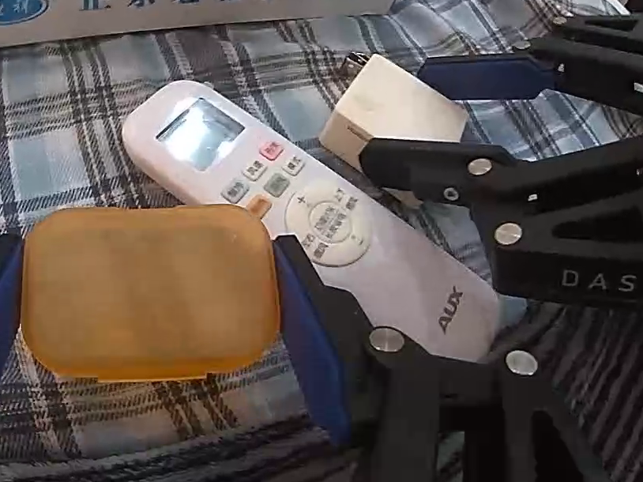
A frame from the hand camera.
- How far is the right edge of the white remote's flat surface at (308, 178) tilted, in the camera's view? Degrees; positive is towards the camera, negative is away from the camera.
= -21
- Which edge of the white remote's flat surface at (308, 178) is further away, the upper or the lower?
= upper
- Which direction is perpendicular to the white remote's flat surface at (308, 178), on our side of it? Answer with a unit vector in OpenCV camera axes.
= [0.33, -0.42, -0.85]
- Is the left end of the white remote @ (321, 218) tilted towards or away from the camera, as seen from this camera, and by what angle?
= 1° towards
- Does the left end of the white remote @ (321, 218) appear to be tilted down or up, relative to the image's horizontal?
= up
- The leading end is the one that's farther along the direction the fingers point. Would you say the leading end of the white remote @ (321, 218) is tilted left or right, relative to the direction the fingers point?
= left
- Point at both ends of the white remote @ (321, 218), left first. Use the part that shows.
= (142, 94) and (494, 341)
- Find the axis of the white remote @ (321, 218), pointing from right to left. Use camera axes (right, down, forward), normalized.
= [-0.82, -0.58, -0.04]
